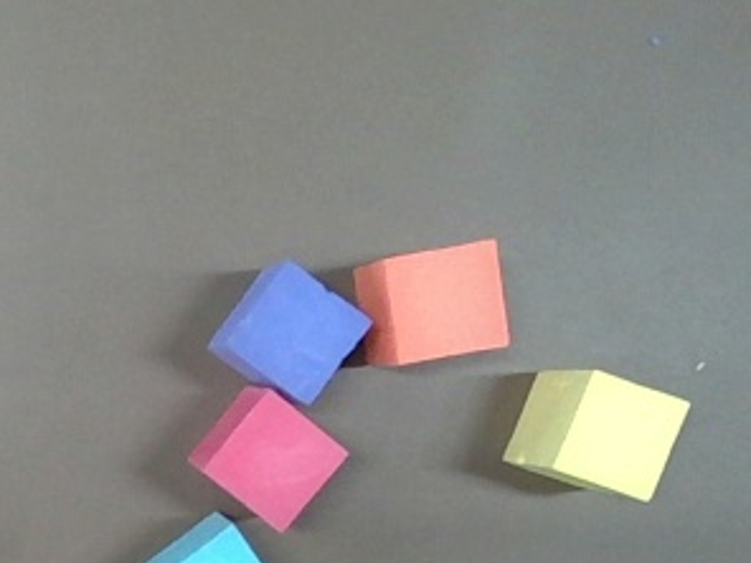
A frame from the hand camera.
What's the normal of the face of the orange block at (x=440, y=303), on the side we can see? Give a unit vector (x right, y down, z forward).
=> (0.30, -0.08, -0.95)
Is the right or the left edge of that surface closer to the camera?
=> The left edge.
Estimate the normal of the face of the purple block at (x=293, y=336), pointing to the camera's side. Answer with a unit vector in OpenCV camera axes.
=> (0.32, -0.08, -0.94)
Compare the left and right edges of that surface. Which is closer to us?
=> The left edge.
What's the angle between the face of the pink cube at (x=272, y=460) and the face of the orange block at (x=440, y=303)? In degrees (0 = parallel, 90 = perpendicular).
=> 1°.
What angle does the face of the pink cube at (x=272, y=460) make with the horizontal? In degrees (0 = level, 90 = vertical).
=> 1°.
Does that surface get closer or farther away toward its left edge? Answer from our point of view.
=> Closer.
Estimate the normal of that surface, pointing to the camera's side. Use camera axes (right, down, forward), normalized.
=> (0.32, -0.09, -0.94)
